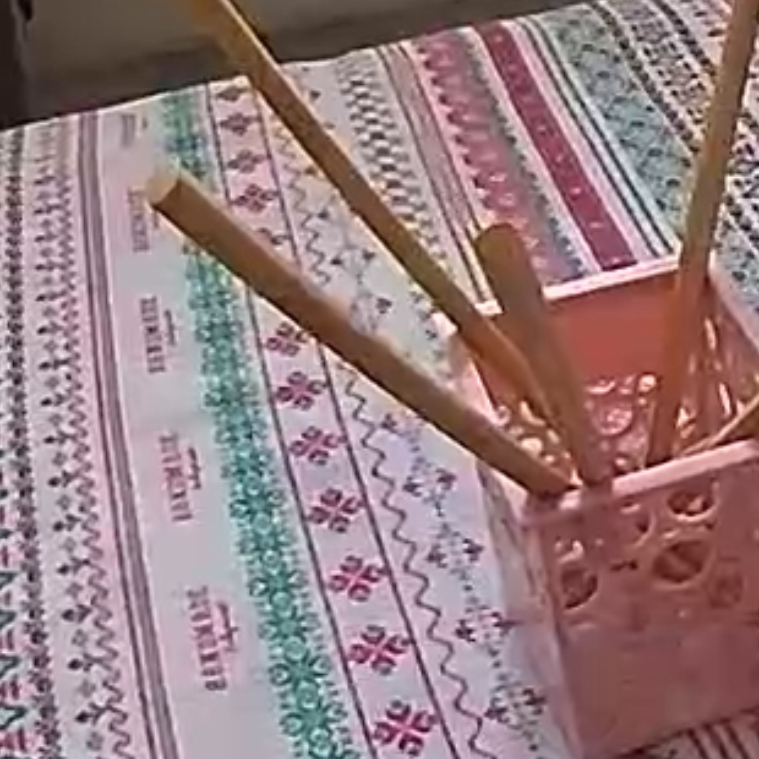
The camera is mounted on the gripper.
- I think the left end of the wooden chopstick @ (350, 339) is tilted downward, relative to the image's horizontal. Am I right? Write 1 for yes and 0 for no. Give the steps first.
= Ends: left (151, 178); right (556, 492)
Result: 0
